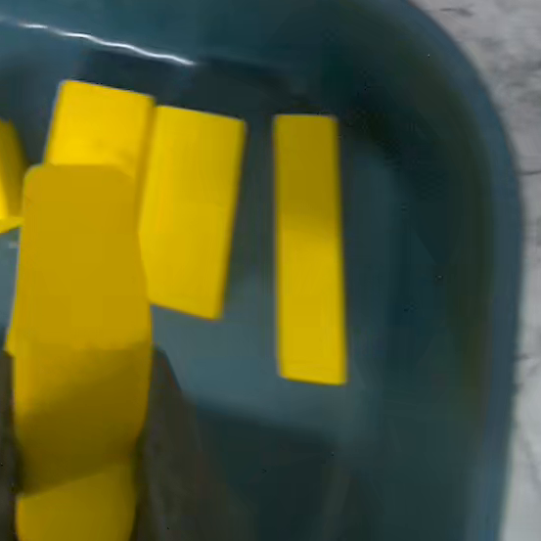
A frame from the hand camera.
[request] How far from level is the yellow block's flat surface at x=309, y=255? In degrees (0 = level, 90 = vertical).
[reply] 2°
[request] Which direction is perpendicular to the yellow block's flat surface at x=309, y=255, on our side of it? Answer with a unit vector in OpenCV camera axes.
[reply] x=-0.01, y=0.02, z=-1.00
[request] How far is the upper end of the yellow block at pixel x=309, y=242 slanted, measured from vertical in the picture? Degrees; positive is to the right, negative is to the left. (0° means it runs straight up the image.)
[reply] -1
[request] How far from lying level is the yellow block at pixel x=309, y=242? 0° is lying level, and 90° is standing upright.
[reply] 2°
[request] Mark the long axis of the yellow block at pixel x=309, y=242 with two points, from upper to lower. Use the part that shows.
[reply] x=307, y=115 and x=312, y=383
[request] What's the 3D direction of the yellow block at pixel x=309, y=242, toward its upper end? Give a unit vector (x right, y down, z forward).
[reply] x=0.04, y=-1.00, z=-0.01
